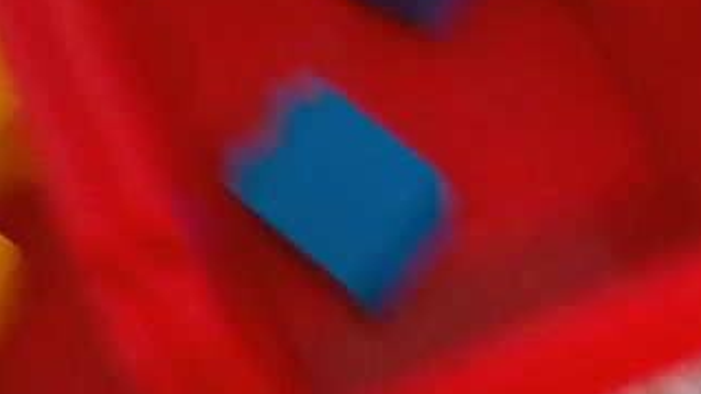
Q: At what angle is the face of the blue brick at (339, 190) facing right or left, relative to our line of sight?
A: Left by 8°
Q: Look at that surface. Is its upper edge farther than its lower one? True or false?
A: True
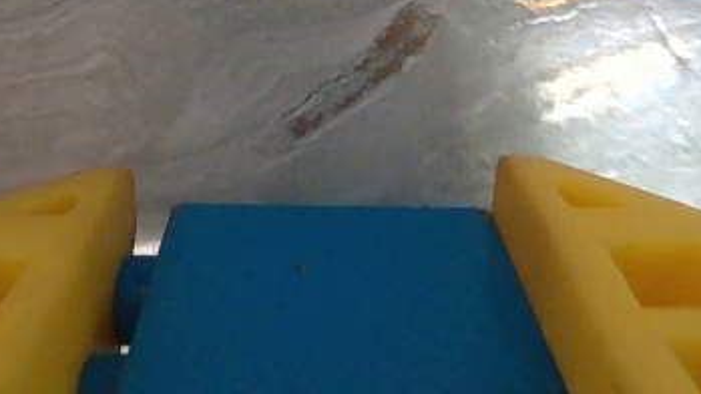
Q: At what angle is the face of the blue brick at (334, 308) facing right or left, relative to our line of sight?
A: Right by 1°
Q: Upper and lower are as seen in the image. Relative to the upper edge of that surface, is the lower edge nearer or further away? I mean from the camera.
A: Nearer
